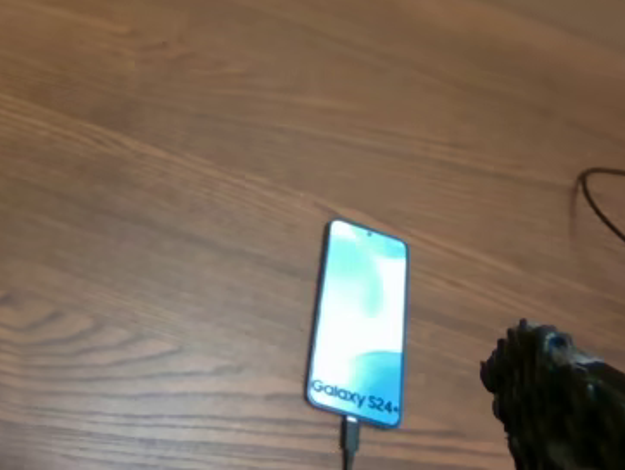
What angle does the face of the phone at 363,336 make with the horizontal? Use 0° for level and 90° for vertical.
1°
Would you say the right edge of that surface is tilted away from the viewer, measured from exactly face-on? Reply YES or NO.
YES
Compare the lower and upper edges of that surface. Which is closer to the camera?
Lower
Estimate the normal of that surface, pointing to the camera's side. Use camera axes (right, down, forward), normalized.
(0.39, -0.37, -0.84)
